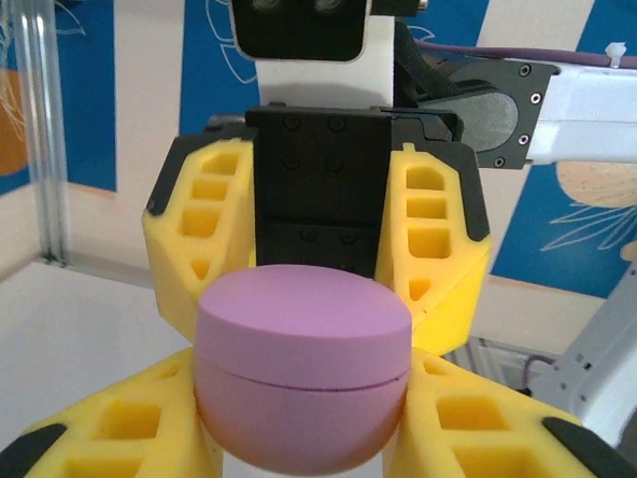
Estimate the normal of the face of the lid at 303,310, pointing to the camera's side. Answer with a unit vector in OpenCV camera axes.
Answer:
[0.08, -0.97, -0.22]
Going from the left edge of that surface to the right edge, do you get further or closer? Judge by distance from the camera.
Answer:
Further.
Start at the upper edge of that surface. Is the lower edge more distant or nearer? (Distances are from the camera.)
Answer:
Nearer.
